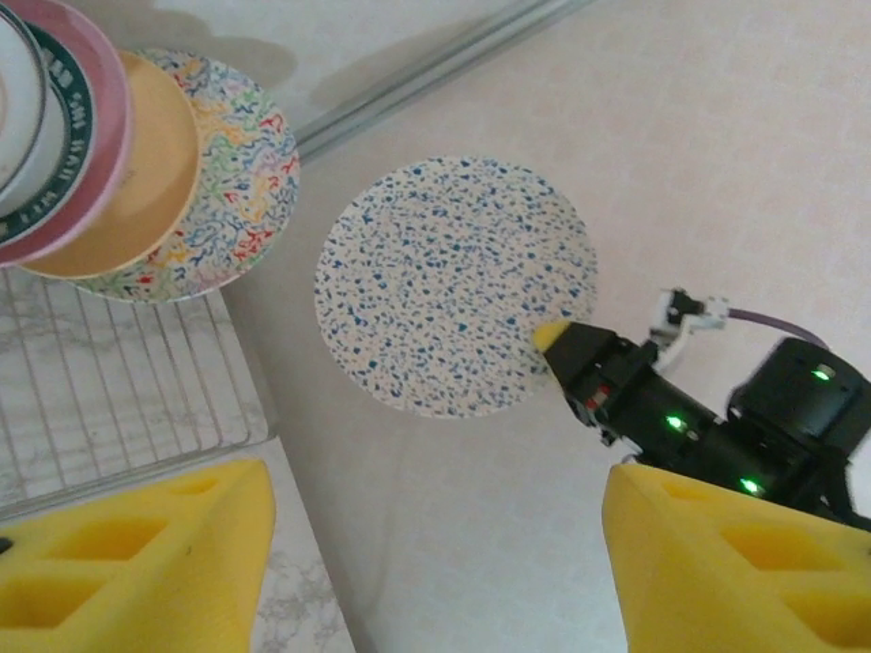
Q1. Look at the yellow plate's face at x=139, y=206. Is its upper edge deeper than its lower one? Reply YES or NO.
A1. YES

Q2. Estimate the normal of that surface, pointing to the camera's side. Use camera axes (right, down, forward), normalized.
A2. (-0.05, -0.18, -0.98)

